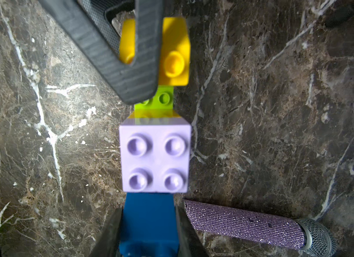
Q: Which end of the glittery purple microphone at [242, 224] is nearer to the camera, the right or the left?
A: Left.
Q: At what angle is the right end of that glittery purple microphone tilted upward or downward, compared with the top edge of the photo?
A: 12° down.
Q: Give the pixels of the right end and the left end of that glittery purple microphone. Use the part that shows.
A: [336, 244] and [183, 211]
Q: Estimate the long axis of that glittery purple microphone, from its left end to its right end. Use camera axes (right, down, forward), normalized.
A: x=0.97, y=0.19, z=0.17
